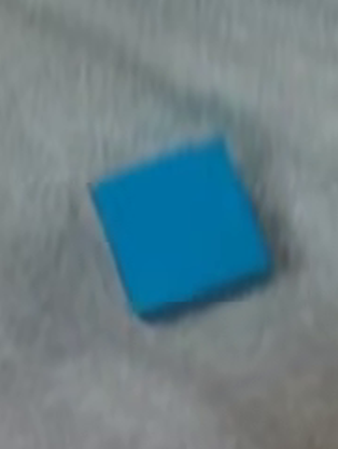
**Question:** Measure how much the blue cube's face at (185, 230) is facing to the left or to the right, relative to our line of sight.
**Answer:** 5 deg left

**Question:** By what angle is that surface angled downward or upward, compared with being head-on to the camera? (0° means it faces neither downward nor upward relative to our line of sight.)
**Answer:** 9 deg up

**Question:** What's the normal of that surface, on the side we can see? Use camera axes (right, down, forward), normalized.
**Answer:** (-0.11, -0.17, -0.98)

